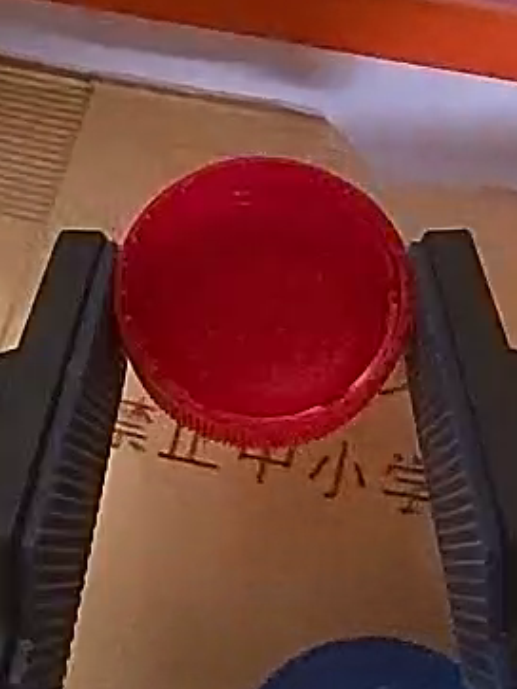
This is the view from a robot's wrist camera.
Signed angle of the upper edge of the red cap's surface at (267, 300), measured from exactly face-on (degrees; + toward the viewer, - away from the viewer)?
-7
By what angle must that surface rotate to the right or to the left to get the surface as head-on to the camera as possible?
turn it right by 3°
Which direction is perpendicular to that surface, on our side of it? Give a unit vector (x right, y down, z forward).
x=-0.06, y=-0.09, z=-0.99
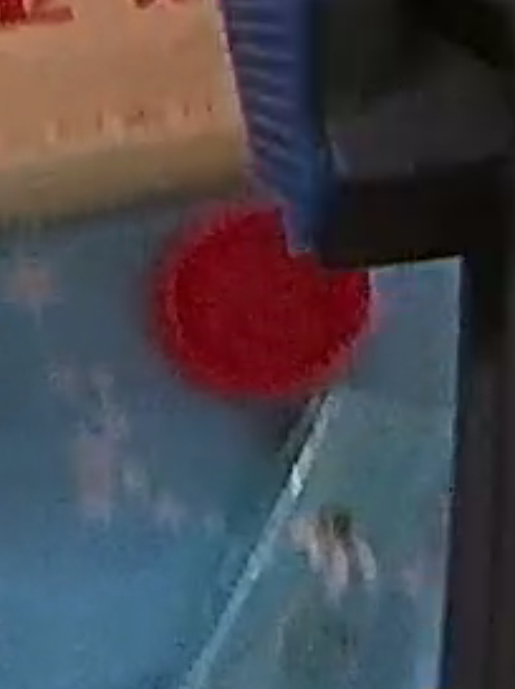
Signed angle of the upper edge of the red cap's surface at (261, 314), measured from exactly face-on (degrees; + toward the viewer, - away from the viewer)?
-7
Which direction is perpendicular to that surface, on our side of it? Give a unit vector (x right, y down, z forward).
x=0.26, y=-0.10, z=-0.96
